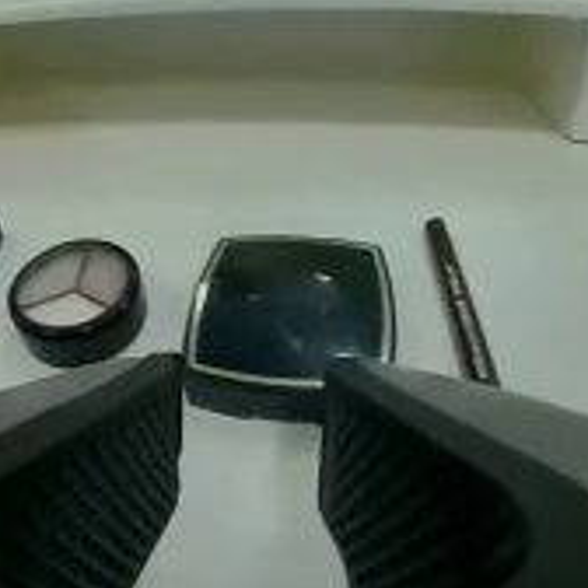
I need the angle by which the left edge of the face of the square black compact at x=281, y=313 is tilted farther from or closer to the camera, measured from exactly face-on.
Farther by 1 degree
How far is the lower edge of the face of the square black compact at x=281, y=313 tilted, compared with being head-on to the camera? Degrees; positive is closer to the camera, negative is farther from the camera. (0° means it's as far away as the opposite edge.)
39
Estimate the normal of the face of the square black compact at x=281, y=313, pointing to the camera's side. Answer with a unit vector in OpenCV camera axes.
(0.00, -0.65, -0.76)
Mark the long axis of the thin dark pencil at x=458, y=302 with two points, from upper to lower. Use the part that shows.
x=432, y=219 and x=485, y=388
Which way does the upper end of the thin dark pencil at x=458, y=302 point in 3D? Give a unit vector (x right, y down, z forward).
(-0.02, -0.77, 0.64)
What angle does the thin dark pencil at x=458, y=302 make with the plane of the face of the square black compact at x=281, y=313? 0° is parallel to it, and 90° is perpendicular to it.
1 degree
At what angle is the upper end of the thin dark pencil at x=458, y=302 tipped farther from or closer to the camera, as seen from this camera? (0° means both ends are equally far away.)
Farther by 37 degrees
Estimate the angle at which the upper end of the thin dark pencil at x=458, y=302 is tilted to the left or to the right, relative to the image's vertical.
Left by 17 degrees
